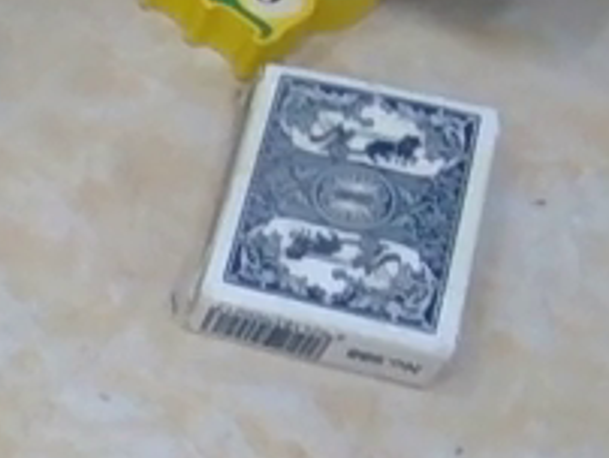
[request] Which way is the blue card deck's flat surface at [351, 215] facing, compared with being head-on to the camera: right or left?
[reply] Right
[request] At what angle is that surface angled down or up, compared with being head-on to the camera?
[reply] Up by 37 degrees
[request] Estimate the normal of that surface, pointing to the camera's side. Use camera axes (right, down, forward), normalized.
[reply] [0.29, -0.56, -0.77]
